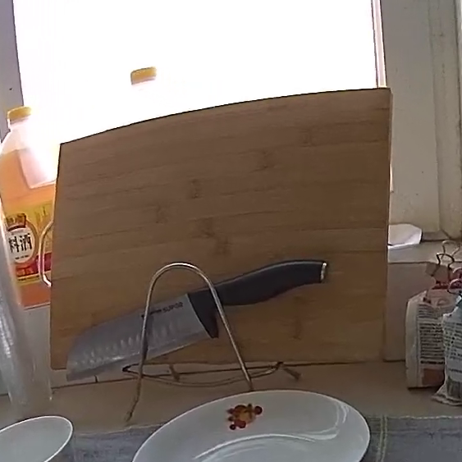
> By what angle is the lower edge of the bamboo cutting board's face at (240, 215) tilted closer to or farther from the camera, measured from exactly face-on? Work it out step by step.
Normal (right, down, forward): (-0.42, -0.18, -0.89)
Result: Closer by 13 deg
